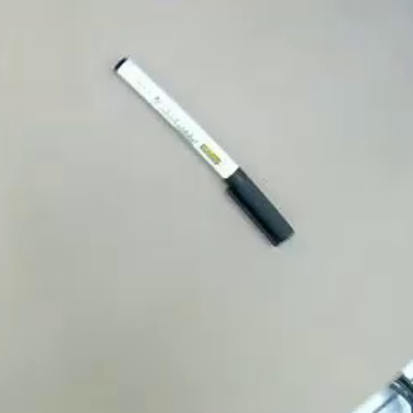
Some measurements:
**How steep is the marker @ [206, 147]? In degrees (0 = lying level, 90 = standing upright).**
1 degree.

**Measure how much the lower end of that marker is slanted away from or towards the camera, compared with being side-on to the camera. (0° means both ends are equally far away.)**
Away by 4 degrees.

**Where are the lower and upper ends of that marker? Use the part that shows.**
[286, 239] and [119, 61]

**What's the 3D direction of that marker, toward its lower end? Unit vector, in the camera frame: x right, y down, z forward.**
[0.67, 0.74, 0.13]

